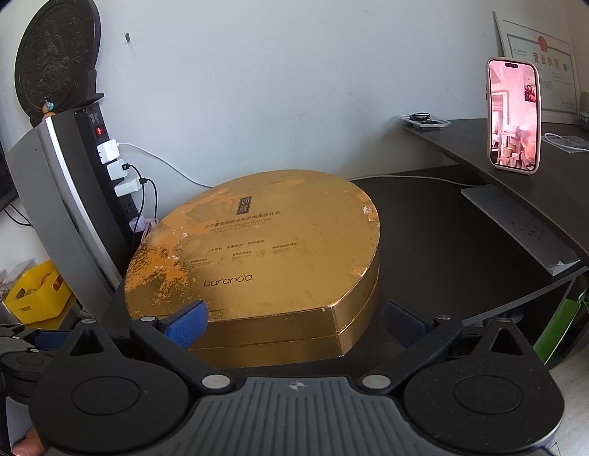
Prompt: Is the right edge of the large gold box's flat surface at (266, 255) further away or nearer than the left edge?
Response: Nearer

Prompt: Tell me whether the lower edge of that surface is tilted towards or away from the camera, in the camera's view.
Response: Towards the camera

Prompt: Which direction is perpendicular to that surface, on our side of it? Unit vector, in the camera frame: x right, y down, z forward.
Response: x=-0.21, y=-0.79, z=-0.58

